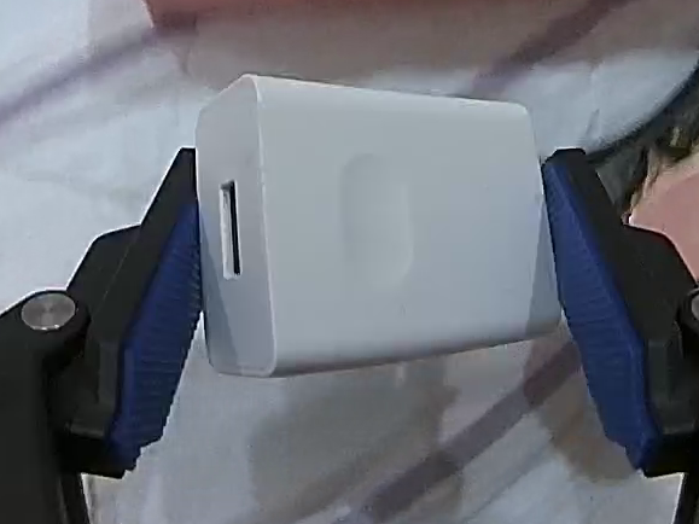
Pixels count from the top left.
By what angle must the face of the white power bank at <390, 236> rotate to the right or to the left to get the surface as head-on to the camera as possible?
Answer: Turn it to the left by 24°.
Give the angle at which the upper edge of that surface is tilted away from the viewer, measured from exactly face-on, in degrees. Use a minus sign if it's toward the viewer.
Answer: 3
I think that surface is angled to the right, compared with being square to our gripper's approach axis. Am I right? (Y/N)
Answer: Y
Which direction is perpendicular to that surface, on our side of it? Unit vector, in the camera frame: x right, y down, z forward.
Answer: (0.35, -0.02, -0.94)
